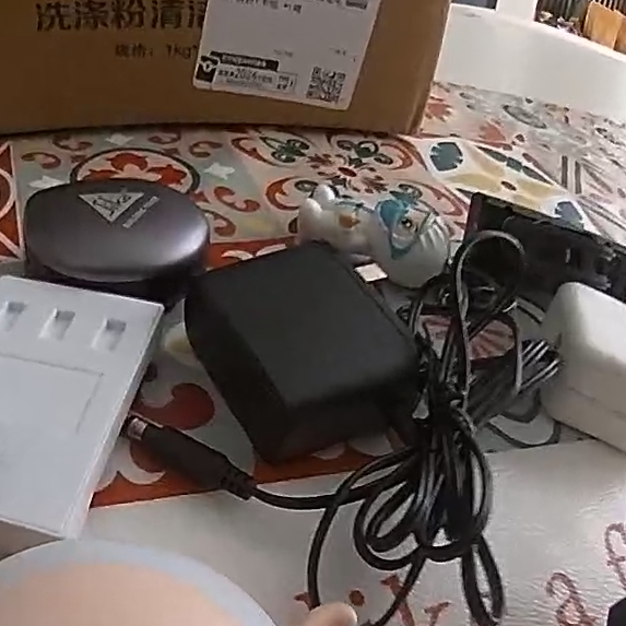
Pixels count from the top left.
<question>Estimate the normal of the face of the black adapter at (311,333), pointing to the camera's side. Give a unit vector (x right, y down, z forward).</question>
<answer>x=0.16, y=-0.68, z=-0.72</answer>
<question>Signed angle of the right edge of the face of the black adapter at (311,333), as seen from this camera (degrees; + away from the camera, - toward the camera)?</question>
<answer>12</answer>
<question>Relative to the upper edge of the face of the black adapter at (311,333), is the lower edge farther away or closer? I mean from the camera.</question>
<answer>Closer</answer>
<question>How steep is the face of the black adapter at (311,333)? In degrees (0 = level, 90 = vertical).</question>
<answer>8°</answer>
